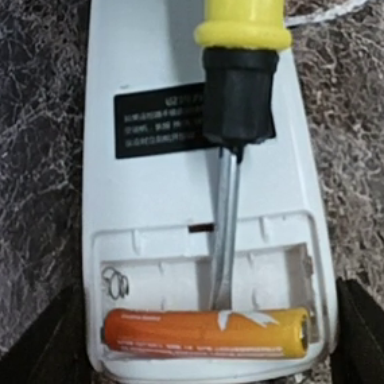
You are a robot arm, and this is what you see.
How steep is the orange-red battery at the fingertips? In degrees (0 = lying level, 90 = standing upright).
1 degree
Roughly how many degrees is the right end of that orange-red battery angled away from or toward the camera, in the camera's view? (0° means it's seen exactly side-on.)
toward by 10 degrees
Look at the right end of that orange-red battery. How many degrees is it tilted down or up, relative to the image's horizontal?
down by 1 degree
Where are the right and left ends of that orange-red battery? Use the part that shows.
(x=308, y=334) and (x=102, y=330)
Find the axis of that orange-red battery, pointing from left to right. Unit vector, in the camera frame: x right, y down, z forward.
[0.98, -0.03, -0.20]
